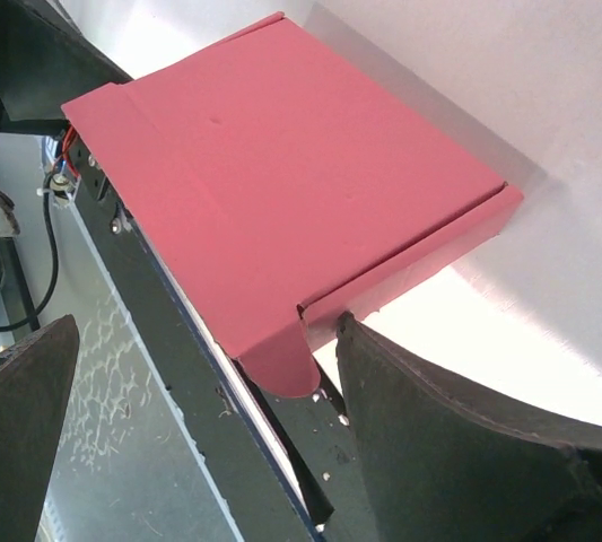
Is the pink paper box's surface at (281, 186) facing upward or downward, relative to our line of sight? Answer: up
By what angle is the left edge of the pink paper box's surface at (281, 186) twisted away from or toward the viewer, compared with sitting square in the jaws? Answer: 7° away
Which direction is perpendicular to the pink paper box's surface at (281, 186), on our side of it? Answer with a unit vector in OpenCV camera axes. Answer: (0.04, -0.50, -0.86)
